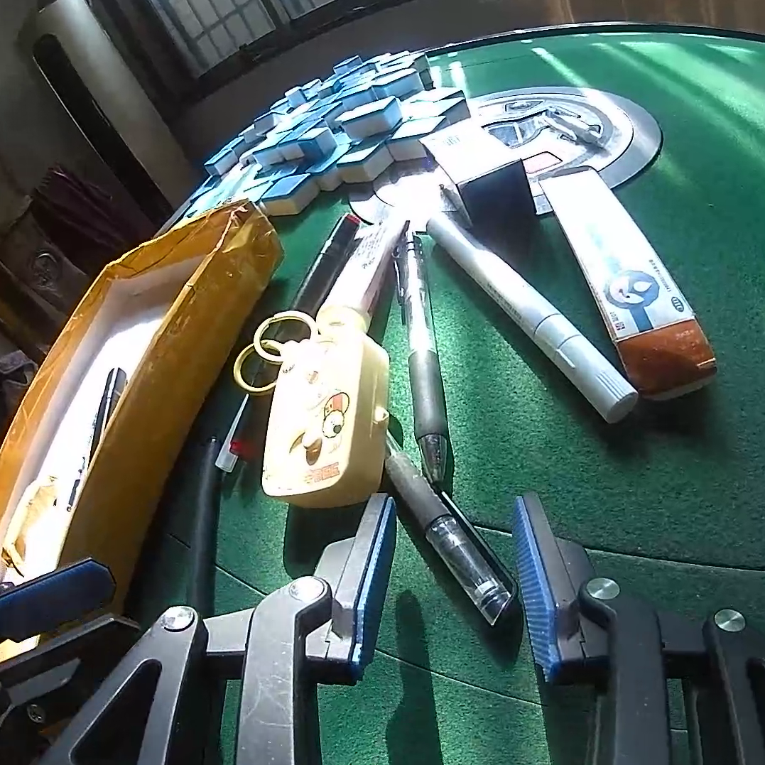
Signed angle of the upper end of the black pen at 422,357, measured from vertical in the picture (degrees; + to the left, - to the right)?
8
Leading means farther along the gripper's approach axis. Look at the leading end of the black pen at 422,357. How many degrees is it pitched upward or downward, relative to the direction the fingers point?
39 deg up.
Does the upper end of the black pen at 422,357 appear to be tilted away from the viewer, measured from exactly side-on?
Yes.
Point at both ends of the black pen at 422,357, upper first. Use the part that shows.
406,227 and 440,488
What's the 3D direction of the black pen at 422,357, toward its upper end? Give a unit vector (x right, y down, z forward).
x=-0.04, y=-0.78, z=0.63
